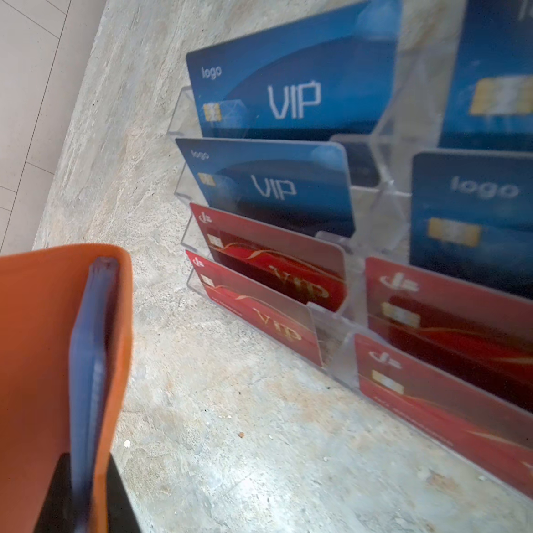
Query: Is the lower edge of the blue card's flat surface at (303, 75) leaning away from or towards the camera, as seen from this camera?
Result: Away
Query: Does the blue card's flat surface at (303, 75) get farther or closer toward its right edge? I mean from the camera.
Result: Closer
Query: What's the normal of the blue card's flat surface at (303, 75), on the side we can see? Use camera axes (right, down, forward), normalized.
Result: [-0.65, 0.55, -0.53]
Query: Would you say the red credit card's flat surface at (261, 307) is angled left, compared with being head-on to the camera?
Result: Yes
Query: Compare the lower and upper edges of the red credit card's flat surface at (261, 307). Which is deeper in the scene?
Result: Lower
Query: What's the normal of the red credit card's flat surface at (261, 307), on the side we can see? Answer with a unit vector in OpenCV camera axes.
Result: [-0.62, 0.66, -0.43]
